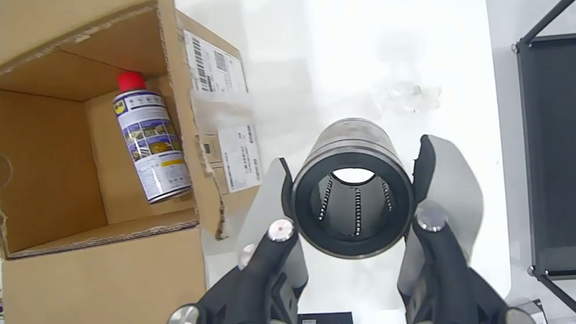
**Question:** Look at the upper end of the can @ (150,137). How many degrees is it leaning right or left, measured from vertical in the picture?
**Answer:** 21° left

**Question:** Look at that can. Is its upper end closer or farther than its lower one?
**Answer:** farther

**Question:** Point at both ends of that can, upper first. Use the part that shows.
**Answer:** (127,72) and (174,197)

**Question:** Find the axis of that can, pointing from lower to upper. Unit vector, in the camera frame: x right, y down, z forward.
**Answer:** (-0.36, -0.93, 0.09)

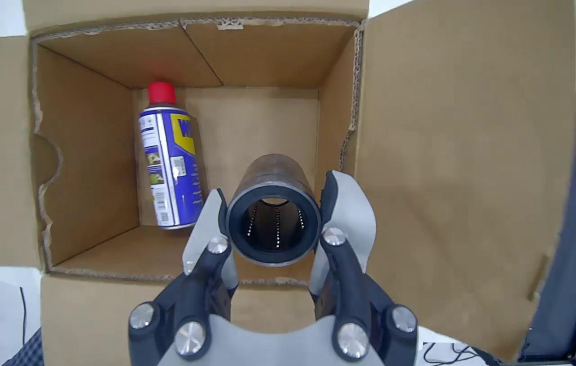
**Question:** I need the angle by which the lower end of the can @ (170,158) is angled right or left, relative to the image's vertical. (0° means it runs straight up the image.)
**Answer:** 8° right

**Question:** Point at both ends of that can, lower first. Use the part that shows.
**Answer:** (181,228) and (160,81)

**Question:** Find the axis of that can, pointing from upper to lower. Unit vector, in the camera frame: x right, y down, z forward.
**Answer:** (0.09, 0.99, 0.09)

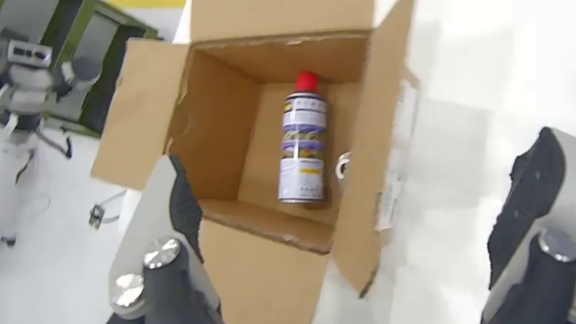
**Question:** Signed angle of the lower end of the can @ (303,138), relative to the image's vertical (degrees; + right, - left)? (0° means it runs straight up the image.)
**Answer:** -2

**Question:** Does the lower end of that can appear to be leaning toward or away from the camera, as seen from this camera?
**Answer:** toward the camera

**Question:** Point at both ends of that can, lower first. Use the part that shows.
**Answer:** (301,203) and (305,72)

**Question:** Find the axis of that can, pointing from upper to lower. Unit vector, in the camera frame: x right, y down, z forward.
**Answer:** (-0.03, 0.99, -0.14)

